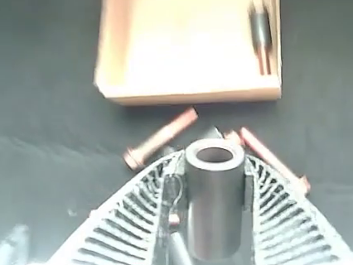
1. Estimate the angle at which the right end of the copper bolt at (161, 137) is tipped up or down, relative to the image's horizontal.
up by 38 degrees
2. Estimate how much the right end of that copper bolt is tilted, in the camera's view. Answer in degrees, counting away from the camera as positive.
-5
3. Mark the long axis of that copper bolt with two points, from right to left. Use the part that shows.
(195, 111) and (127, 164)
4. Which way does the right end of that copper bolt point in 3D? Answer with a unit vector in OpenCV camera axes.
[0.79, -0.61, -0.04]
